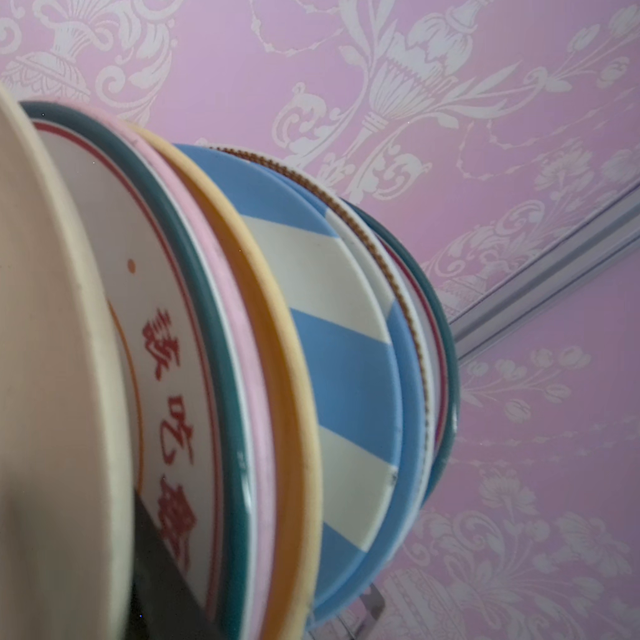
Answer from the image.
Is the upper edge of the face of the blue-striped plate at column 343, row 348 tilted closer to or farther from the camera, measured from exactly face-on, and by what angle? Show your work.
Normal (right, down, forward): (-0.23, 0.03, -0.97)
Result: Closer by 4°

